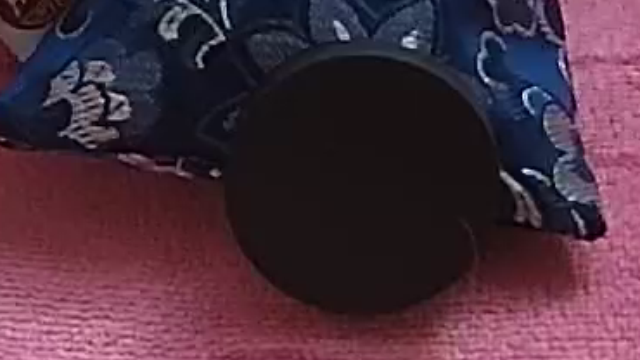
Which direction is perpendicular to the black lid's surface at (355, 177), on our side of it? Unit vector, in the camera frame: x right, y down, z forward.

[-0.04, 0.39, -0.92]

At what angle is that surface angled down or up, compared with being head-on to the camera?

23 degrees down.

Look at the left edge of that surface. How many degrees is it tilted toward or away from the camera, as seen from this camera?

1 degree away.

